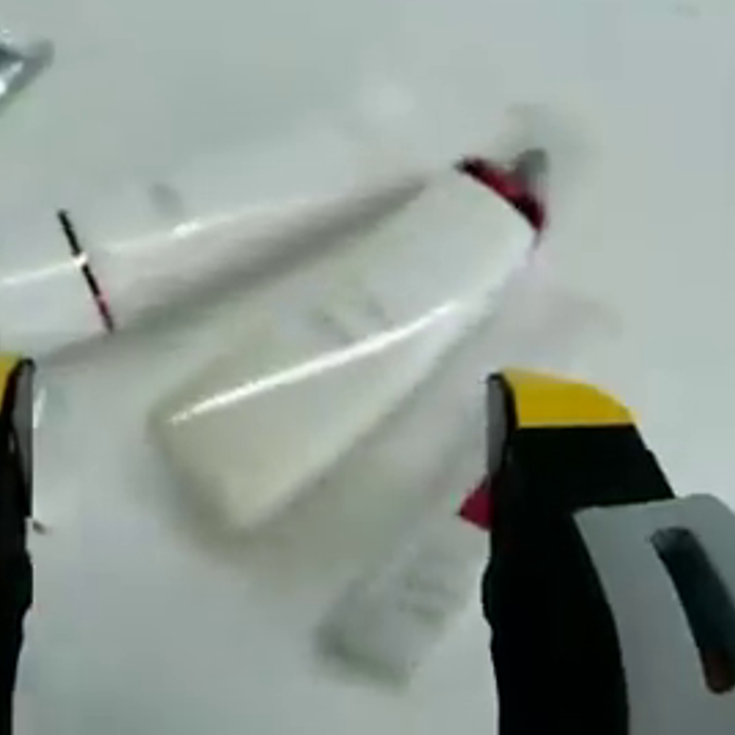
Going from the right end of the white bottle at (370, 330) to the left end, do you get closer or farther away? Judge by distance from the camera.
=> Closer.
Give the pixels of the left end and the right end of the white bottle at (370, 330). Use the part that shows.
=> (182, 483) and (538, 154)
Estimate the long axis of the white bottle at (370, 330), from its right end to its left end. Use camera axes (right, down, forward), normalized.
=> [-0.68, 0.66, -0.32]
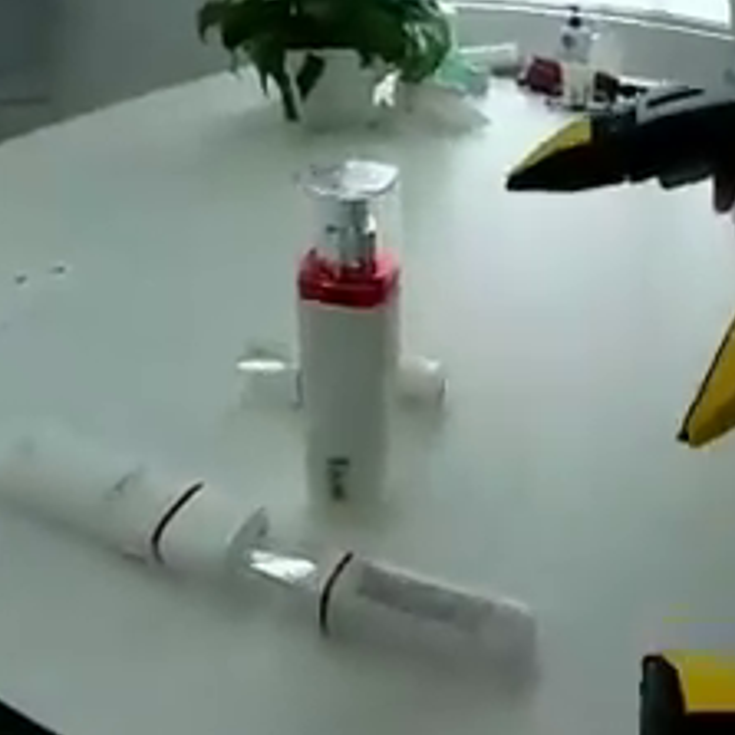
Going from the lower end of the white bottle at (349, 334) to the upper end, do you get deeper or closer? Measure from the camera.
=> Closer.
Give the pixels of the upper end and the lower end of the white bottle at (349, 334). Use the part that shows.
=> (348, 162) and (345, 506)
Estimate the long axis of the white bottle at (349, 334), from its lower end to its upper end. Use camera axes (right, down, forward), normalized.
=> [0.02, -0.88, -0.47]
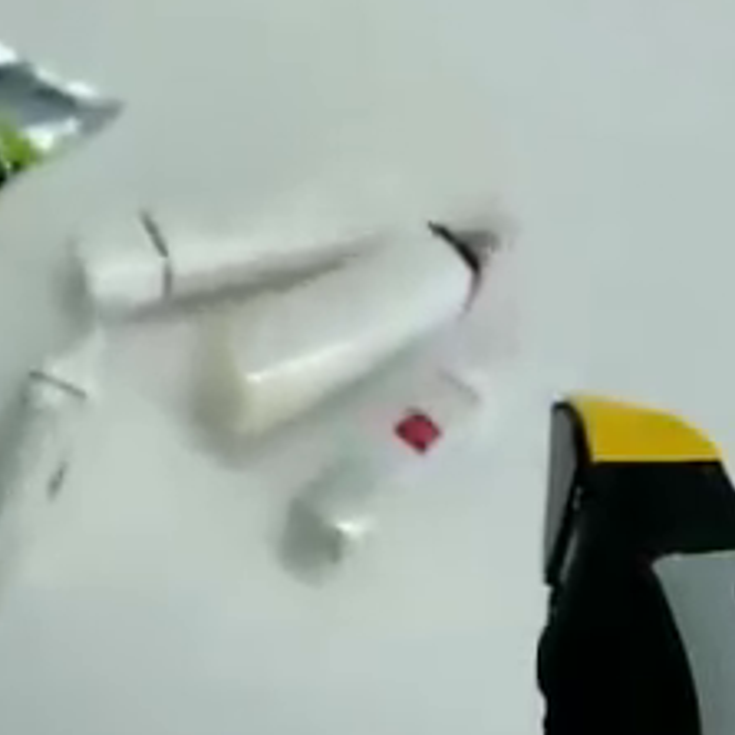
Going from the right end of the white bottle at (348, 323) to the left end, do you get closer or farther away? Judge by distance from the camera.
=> Closer.
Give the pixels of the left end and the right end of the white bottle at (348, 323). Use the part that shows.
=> (202, 405) and (487, 230)
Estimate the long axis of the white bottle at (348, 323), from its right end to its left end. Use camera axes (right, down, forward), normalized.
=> [-0.72, 0.48, -0.50]
